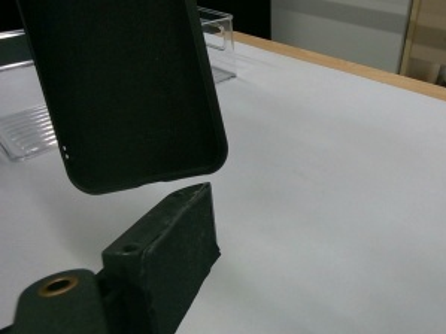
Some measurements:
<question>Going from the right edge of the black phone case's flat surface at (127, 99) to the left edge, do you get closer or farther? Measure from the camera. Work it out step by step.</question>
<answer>Normal (right, down, forward): x=-0.14, y=0.12, z=-0.98
Result: farther</answer>
